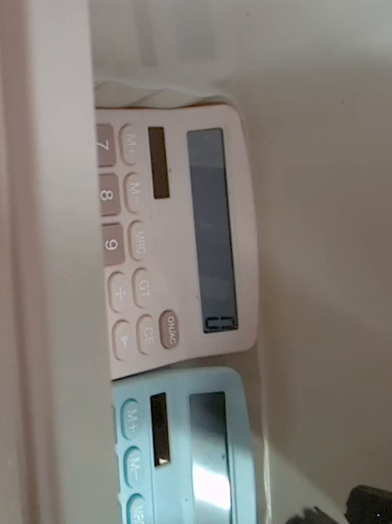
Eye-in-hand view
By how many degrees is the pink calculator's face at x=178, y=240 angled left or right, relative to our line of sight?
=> 41° right
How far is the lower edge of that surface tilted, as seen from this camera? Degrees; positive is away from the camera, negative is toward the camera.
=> -3
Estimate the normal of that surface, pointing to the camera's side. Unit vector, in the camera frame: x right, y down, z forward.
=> [0.68, -0.01, -0.74]
